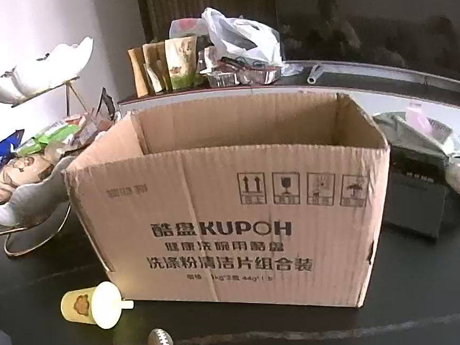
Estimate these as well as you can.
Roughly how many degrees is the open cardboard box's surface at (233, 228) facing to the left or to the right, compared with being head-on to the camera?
left by 12 degrees

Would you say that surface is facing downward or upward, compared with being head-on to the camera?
down

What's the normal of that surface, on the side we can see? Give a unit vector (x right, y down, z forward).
x=-0.17, y=0.47, z=-0.86

